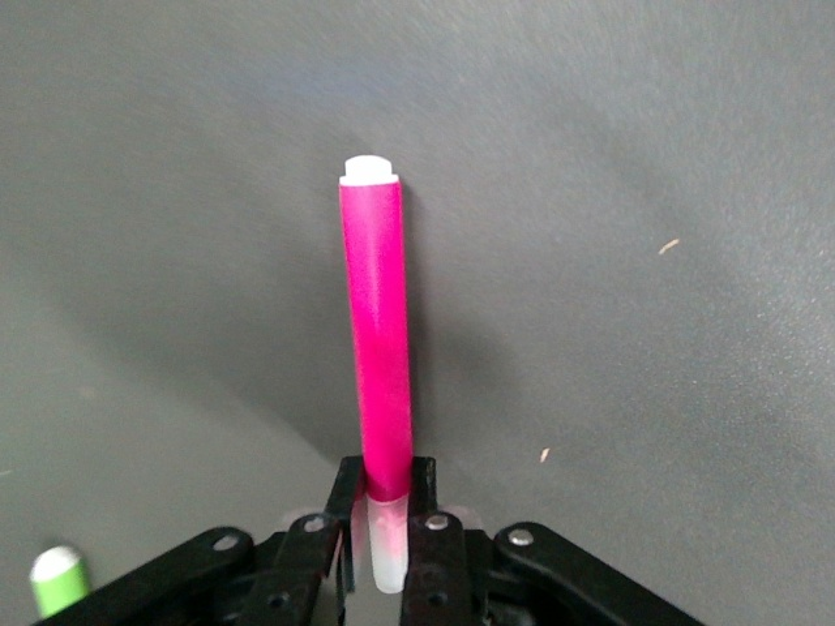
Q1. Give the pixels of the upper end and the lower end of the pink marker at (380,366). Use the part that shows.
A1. (366,155) and (395,592)

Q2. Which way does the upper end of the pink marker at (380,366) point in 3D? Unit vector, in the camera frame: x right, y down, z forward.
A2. (-0.04, -0.95, -0.31)

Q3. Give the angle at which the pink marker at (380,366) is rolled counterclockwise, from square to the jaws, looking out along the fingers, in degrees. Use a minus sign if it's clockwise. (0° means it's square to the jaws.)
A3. 1

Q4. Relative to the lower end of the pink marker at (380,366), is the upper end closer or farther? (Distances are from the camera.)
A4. Closer

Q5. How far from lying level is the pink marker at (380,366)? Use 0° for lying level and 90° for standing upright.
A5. 1 degree

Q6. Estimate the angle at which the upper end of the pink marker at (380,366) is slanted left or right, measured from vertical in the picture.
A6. Left by 4 degrees

